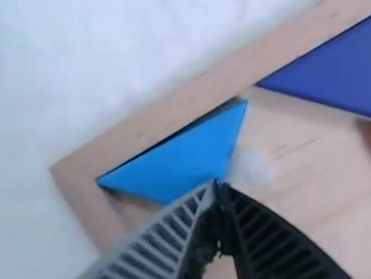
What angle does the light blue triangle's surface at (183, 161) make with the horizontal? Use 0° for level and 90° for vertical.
2°

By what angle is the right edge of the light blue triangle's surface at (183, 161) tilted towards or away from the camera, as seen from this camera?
towards the camera by 10°

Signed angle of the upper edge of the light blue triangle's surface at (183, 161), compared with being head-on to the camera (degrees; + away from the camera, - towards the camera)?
-13

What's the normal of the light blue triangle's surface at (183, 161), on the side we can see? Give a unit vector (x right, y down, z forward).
[-0.16, 0.17, -0.97]

